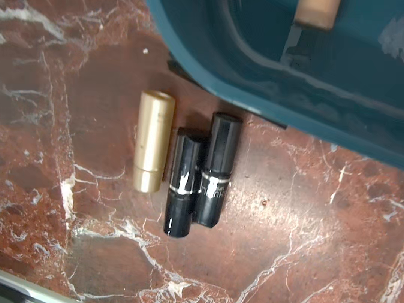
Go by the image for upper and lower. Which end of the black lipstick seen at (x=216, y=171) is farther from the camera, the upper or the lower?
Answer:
Lower.
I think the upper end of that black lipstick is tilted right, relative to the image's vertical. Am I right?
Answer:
Yes.
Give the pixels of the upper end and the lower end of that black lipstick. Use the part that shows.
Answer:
(x=228, y=114) and (x=205, y=226)
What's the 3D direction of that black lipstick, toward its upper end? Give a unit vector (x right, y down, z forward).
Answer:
(0.19, -0.94, -0.28)
